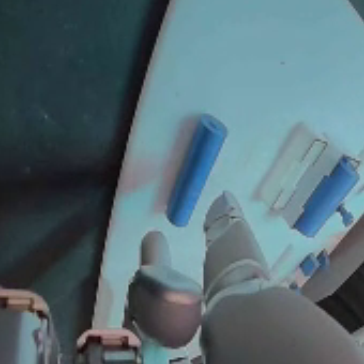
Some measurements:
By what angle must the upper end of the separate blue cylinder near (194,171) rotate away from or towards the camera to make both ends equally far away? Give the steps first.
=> Ends: upper (216,119); lower (173,224)
Axis, lower to upper (right, down, forward): (0.36, -0.77, -0.53)
Result: turn it away from the camera by 31°
